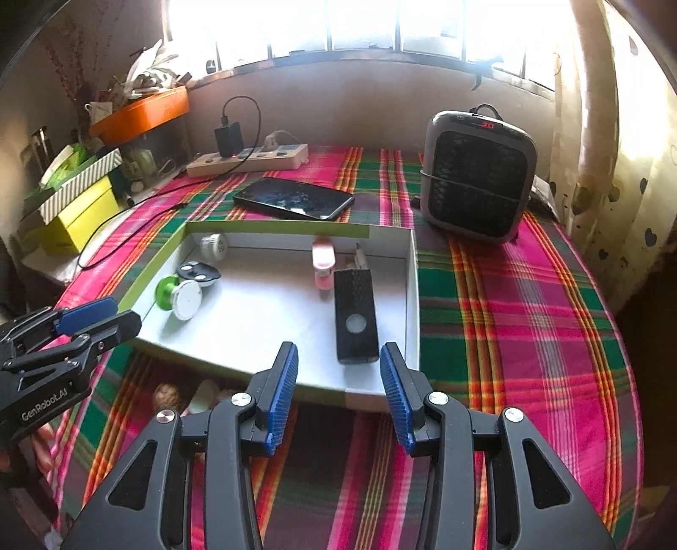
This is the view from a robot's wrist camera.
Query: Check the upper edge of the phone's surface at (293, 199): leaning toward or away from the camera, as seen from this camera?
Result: away from the camera
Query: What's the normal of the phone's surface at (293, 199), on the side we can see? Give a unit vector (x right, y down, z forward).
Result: (-0.03, -0.70, -0.71)
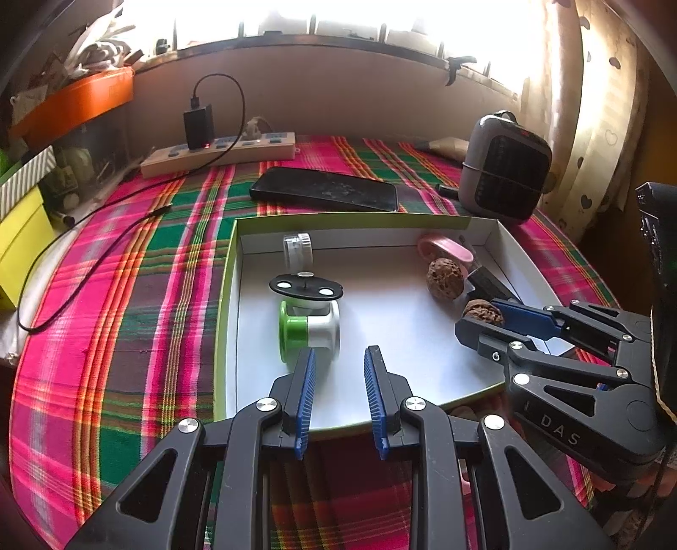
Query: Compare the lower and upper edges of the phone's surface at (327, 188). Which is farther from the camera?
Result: the upper edge
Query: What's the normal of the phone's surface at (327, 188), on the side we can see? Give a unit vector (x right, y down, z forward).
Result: (0.12, -0.70, -0.71)
